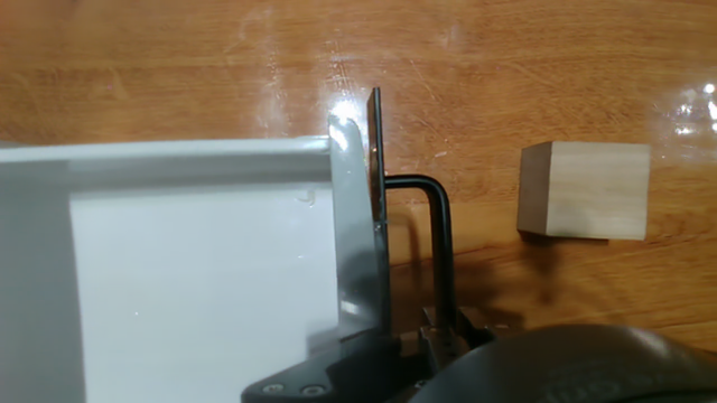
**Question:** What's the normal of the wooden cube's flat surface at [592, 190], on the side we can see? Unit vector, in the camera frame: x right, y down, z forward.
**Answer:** [0.01, 0.02, -1.00]

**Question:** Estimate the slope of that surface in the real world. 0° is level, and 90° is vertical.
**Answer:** 0 deg

